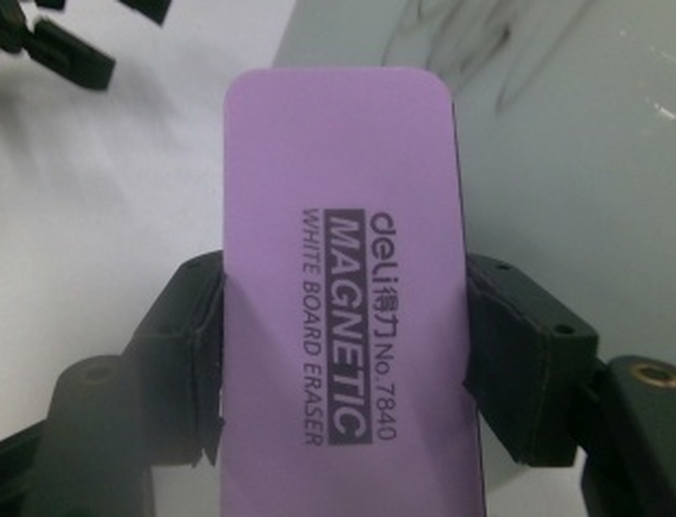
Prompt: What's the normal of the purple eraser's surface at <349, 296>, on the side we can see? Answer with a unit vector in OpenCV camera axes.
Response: x=0.03, y=-0.11, z=-0.99

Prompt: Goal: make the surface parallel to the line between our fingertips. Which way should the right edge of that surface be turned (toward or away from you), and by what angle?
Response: turn it 3° away from me

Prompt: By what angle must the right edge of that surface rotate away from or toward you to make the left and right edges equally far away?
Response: turn it 3° toward me

